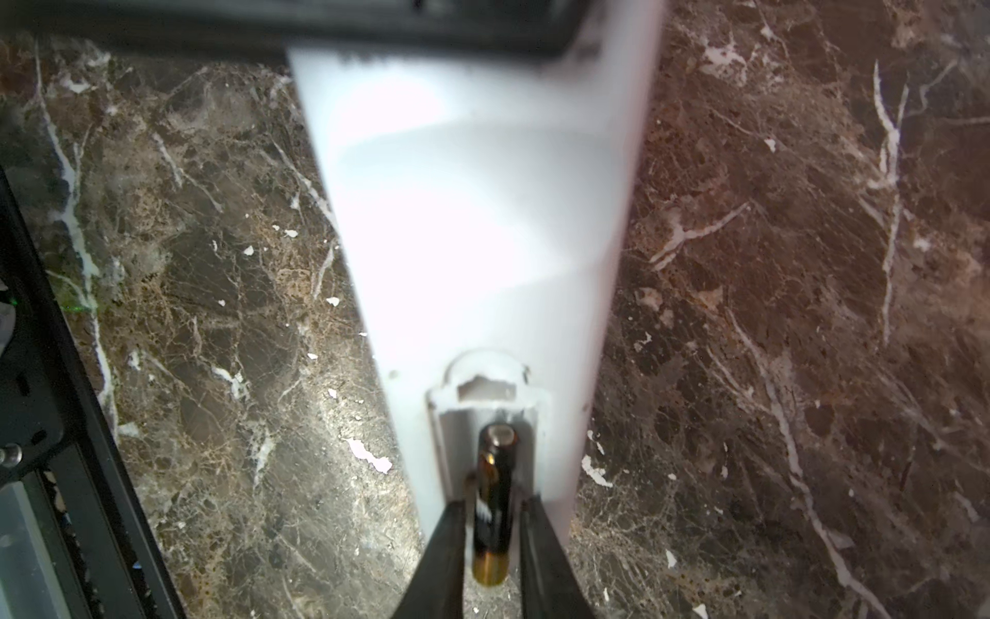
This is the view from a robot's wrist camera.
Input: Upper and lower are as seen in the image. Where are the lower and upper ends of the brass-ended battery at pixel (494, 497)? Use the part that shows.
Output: (489, 586) and (498, 422)
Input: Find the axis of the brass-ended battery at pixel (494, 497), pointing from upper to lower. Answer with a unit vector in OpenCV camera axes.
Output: (-0.05, 0.94, 0.34)
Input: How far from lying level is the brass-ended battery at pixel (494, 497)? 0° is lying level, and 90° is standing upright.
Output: 29°
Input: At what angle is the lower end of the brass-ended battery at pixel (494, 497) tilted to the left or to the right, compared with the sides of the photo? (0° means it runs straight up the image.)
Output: 3° to the left
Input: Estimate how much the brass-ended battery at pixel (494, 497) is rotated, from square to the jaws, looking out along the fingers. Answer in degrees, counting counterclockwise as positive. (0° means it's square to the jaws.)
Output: -2
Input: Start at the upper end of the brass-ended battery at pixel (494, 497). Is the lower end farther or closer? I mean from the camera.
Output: Farther
